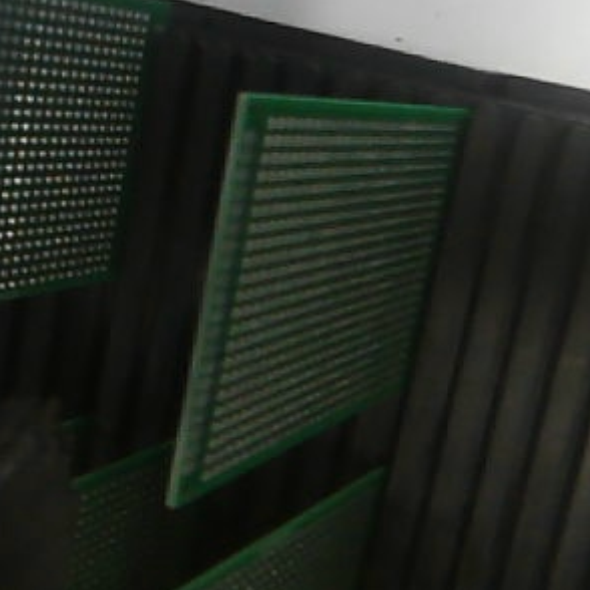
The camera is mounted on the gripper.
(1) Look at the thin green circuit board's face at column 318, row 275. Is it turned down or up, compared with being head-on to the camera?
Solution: Down
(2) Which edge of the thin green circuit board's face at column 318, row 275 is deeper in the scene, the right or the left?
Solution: Right
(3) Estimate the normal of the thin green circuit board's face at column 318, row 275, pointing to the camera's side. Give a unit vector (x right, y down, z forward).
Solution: [0.84, 0.27, -0.46]
